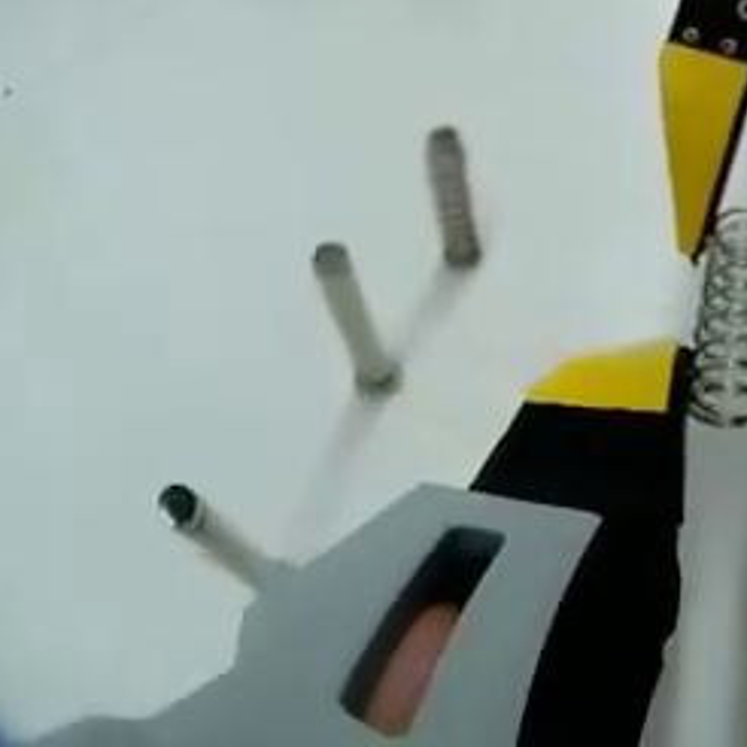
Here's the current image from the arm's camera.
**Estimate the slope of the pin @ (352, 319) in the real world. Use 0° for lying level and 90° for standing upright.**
89°

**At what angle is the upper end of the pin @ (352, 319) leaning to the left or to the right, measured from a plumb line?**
1° right

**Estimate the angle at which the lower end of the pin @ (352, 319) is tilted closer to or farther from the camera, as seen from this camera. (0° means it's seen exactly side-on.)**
48° farther

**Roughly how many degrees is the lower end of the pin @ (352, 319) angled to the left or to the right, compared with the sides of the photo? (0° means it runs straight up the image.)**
22° right

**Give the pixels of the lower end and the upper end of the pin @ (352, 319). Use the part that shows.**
(385, 393) and (324, 244)

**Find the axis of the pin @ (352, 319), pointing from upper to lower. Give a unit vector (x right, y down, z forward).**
(0.24, 0.57, 0.78)

